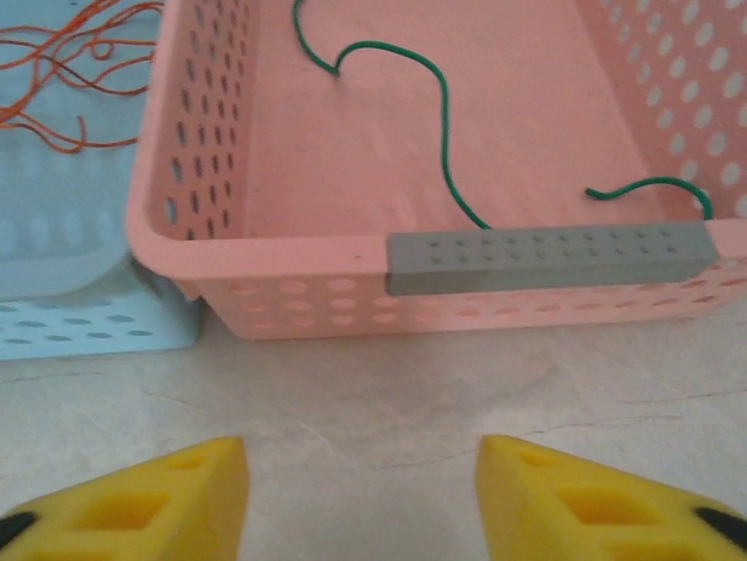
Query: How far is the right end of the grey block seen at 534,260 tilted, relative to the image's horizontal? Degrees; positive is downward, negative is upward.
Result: -3
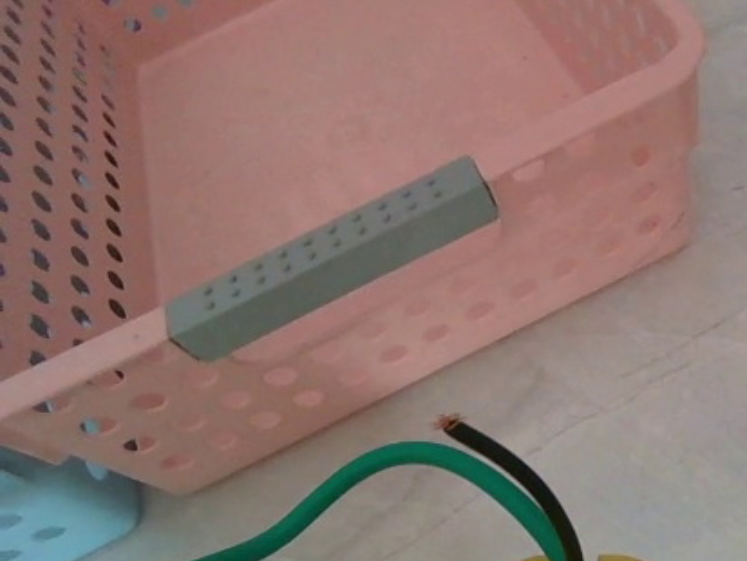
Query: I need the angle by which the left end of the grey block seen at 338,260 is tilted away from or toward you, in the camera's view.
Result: away from me by 12 degrees
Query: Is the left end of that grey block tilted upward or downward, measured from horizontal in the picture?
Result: downward
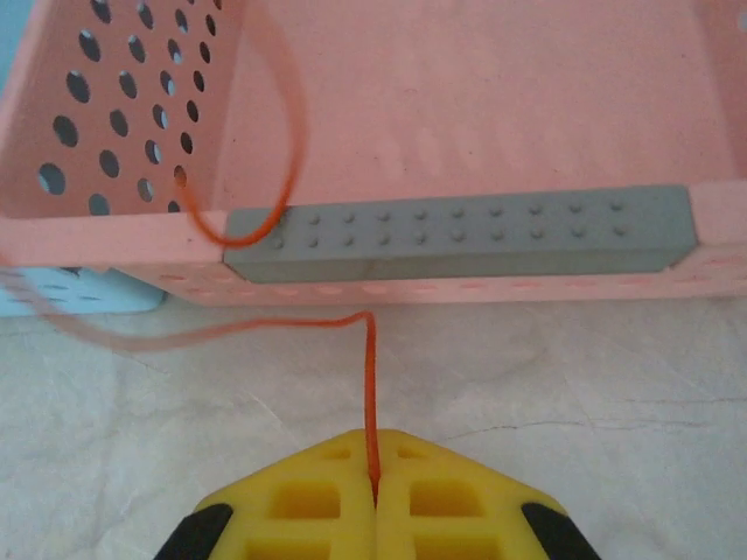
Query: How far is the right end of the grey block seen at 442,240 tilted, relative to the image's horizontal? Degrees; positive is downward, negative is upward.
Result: -4
